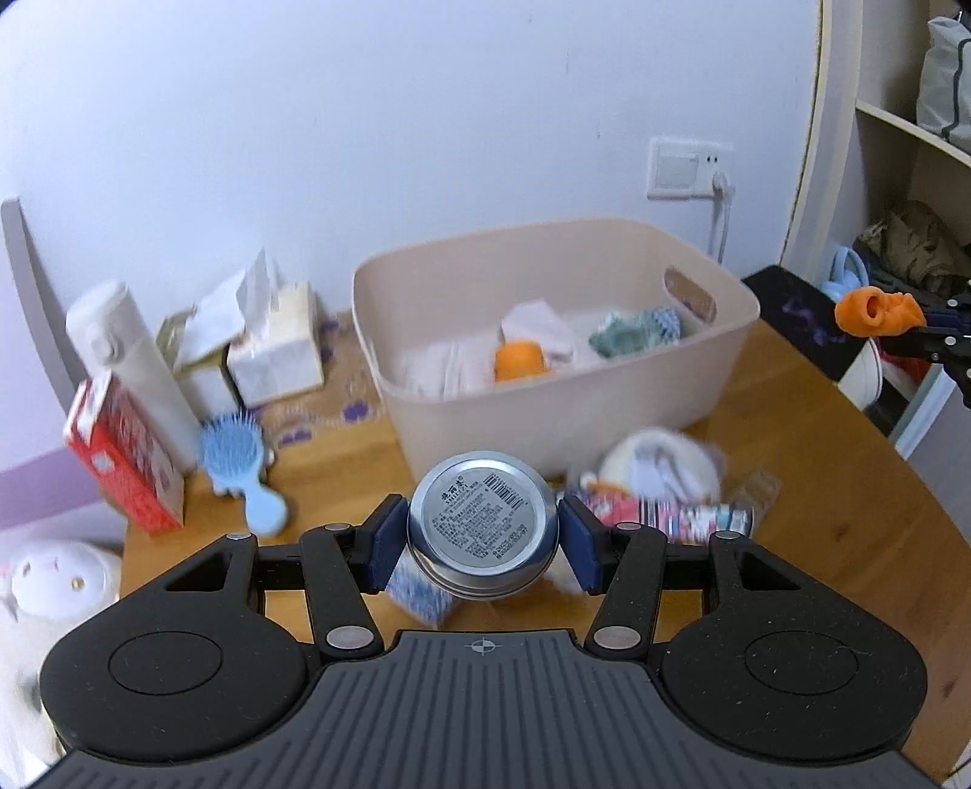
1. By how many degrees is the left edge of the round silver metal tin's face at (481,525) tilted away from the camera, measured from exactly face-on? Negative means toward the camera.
1
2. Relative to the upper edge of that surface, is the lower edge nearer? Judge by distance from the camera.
Yes.
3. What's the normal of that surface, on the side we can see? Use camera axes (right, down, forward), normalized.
x=-0.02, y=-0.42, z=-0.91
